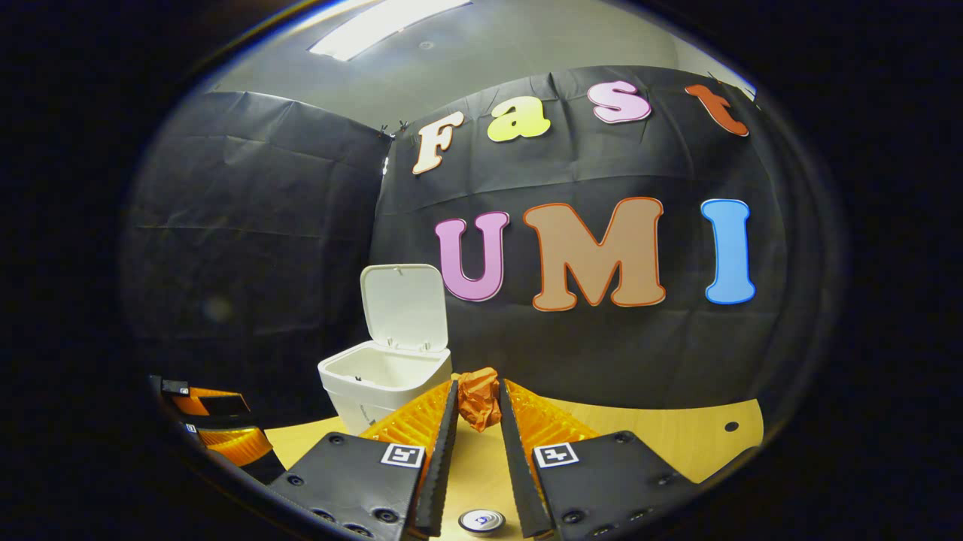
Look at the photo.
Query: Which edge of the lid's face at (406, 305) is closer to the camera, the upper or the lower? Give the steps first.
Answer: Normal (right, down, forward): (-0.19, 0.09, -0.98)
Result: Upper
